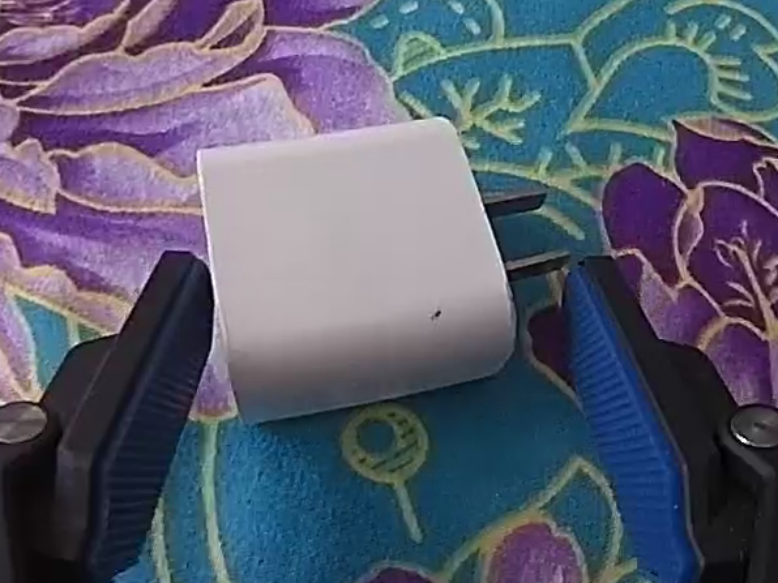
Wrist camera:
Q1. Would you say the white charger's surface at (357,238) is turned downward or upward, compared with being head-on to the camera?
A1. Up

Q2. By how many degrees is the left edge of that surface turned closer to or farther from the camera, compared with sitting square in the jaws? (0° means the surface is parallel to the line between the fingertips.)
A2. Closer by 2 deg

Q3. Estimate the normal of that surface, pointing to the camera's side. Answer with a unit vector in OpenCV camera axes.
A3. [0.05, -0.43, -0.90]

